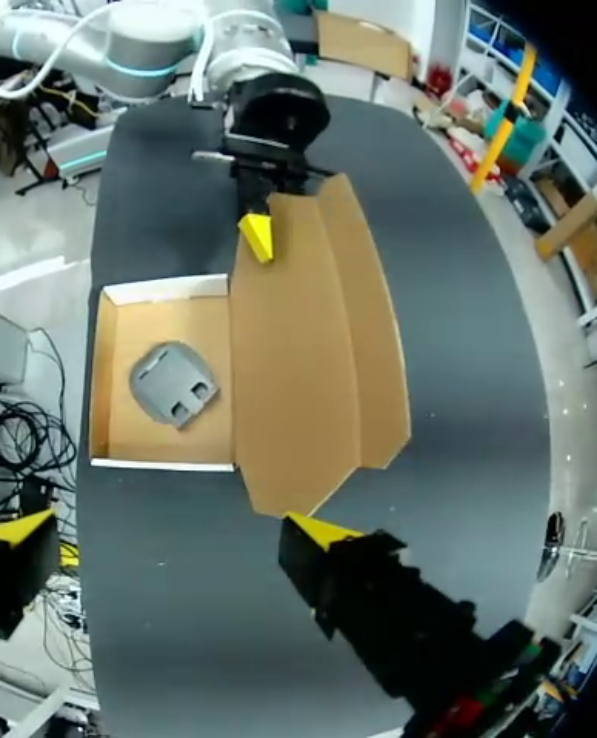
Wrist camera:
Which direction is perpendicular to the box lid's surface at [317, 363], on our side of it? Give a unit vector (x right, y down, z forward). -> x=-0.85, y=-0.06, z=-0.52
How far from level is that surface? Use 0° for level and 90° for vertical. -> 69 deg
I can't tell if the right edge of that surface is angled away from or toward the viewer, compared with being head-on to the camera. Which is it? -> Toward
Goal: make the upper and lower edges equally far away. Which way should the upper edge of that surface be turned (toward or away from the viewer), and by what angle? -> Turn it toward the viewer by 7 deg
